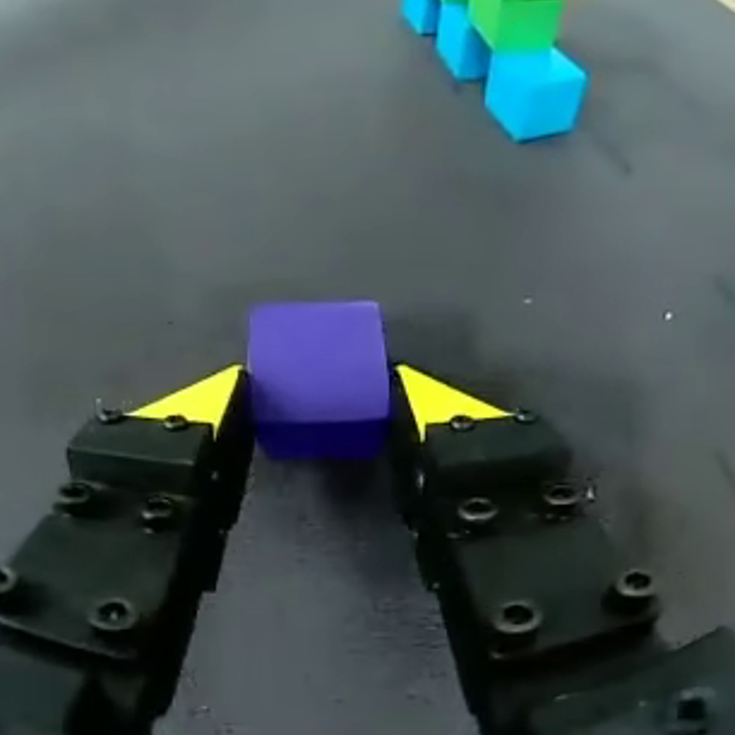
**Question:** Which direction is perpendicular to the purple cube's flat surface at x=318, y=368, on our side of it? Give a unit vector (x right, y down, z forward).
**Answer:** (0.05, -0.35, -0.94)

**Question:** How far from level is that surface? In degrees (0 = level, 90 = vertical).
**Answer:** 5 degrees

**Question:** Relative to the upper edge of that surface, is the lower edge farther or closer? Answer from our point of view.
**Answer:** Closer

